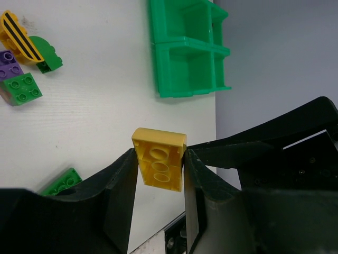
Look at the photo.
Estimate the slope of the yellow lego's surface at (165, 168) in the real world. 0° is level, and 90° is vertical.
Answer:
74°.
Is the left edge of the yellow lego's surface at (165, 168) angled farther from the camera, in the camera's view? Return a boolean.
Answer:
True
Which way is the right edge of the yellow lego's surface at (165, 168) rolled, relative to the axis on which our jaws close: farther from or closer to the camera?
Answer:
Closer to the camera.
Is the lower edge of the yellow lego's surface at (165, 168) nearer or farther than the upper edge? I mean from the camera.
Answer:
Farther.
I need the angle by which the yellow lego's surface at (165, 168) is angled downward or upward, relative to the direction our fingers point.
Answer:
4° upward.
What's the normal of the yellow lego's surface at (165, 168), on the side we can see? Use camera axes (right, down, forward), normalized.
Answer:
x=-0.20, y=0.70, z=-0.69
